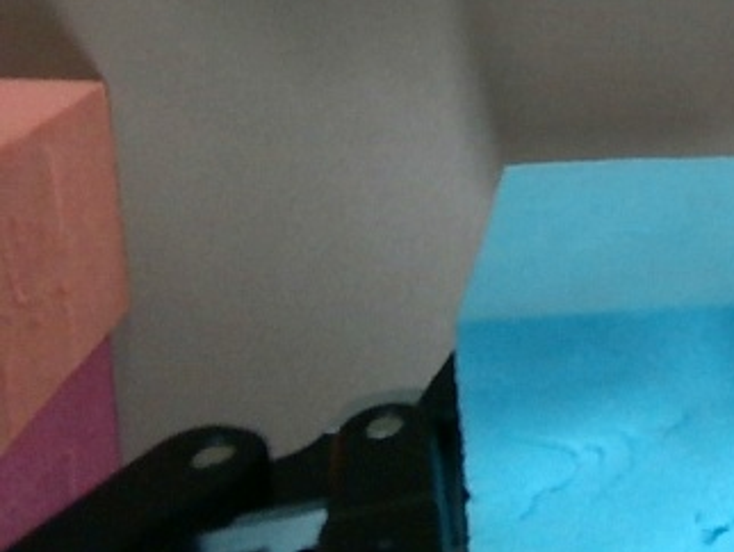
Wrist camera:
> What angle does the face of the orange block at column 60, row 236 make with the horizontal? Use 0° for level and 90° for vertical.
89°.
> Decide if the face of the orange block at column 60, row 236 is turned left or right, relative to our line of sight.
Right.
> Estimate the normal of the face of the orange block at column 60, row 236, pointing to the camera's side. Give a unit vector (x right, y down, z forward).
[0.97, 0.04, -0.24]
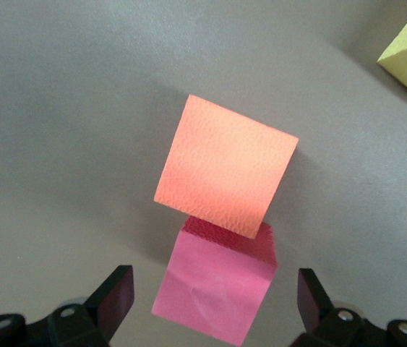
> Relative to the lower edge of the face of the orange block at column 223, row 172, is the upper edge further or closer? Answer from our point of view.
Closer.
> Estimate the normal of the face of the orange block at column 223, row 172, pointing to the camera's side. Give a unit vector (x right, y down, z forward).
[-0.17, 0.19, -0.97]
